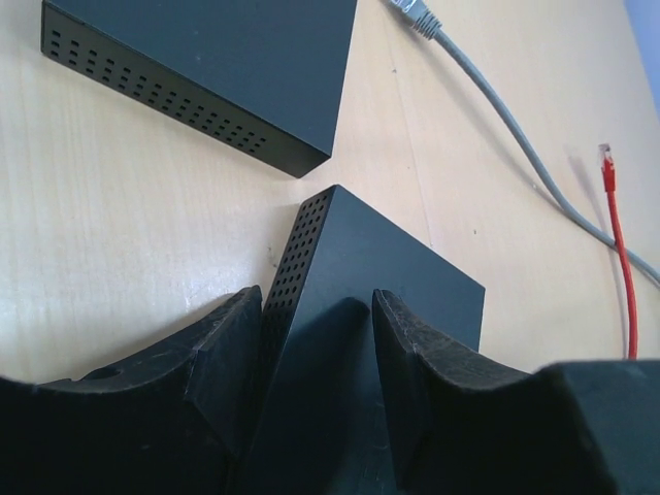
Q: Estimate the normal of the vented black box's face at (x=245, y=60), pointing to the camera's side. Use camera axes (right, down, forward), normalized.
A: [0.58, -0.20, -0.79]
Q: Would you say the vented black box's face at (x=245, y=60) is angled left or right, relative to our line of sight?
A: right
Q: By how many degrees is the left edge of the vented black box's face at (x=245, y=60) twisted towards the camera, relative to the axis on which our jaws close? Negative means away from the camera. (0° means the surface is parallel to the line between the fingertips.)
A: 36
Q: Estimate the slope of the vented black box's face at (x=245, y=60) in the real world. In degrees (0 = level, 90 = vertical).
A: 2 degrees
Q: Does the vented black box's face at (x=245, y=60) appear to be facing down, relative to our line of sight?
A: nope
